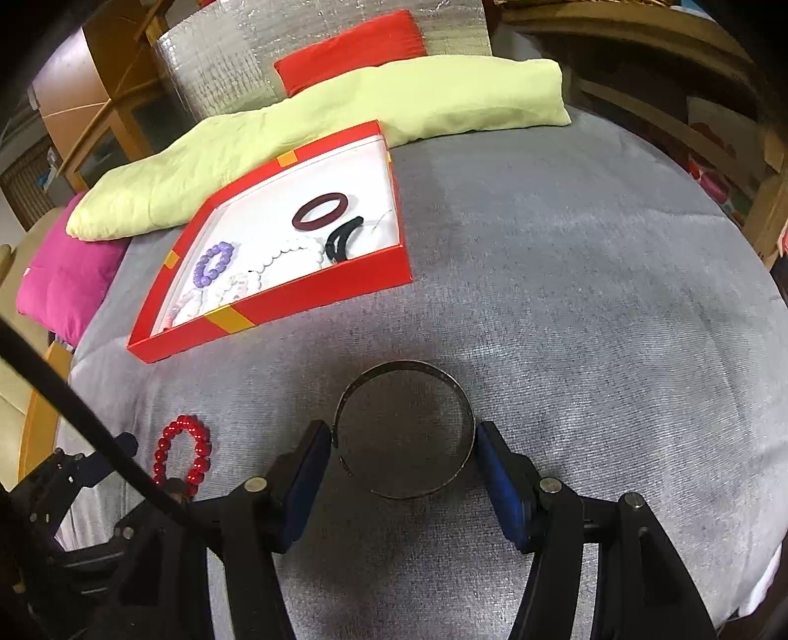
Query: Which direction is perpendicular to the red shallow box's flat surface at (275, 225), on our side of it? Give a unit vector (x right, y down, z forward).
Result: (-0.25, -0.57, -0.78)
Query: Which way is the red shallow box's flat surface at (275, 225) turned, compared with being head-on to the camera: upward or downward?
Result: up
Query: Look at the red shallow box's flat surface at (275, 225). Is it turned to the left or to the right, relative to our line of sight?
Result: left
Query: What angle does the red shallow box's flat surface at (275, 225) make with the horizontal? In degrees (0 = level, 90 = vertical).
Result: 2 deg
